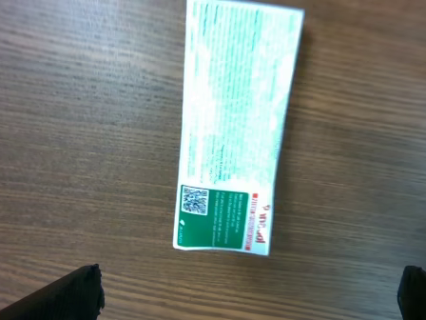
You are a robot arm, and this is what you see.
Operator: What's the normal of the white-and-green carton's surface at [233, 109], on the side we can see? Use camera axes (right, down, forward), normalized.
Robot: [-0.10, 0.16, -0.98]
